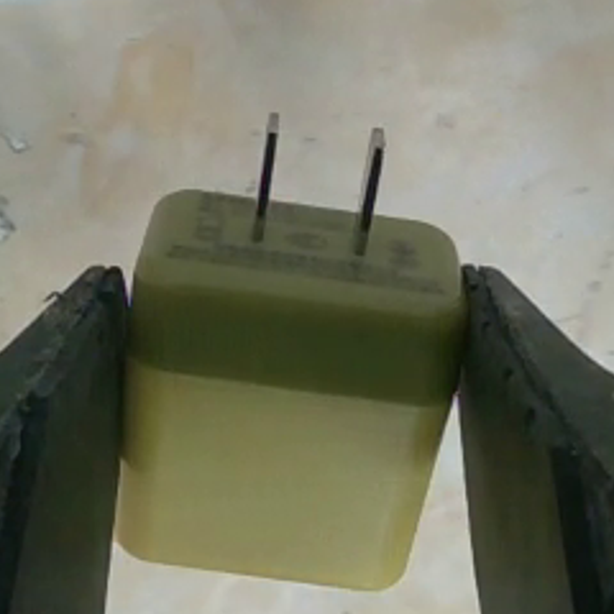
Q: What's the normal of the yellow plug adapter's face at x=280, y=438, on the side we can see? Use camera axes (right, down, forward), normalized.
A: (-0.01, 0.49, -0.87)
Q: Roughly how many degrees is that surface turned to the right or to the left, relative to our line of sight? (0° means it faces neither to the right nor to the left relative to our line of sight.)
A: left by 2 deg
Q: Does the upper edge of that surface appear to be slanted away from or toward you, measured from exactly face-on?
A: toward
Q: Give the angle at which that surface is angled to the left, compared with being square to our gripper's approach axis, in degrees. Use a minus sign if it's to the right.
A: 1
